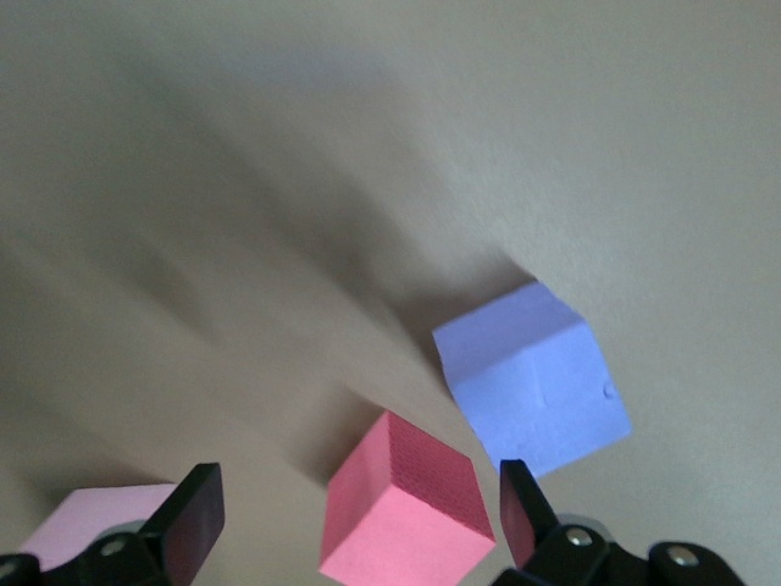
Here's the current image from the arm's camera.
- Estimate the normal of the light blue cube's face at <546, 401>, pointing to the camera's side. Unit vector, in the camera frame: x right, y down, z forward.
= [0.03, 0.30, -0.95]
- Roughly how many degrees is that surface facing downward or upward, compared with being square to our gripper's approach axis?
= Down by 11°.
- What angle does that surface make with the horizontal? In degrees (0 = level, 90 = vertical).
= 1°.
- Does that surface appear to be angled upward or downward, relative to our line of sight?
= Down.
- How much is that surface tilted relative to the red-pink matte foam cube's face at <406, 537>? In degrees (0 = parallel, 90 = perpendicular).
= 2°.
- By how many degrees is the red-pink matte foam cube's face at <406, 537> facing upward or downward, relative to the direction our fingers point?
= Down by 10°.
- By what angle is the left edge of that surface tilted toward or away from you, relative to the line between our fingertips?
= Toward by 1°.
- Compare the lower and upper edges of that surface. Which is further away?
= Lower.
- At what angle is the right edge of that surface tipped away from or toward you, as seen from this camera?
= Away by 4°.
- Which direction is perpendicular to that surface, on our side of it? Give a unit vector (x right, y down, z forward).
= [0.02, 0.28, -0.96]
